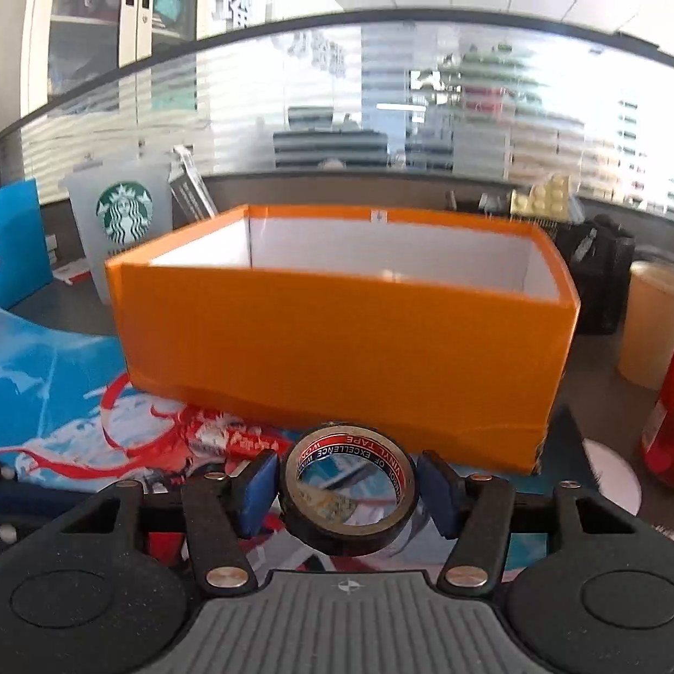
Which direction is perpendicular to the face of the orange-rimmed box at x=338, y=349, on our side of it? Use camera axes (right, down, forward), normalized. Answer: [-0.34, 0.42, -0.84]
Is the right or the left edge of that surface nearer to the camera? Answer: the right edge
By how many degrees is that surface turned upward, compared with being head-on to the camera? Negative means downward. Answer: -28
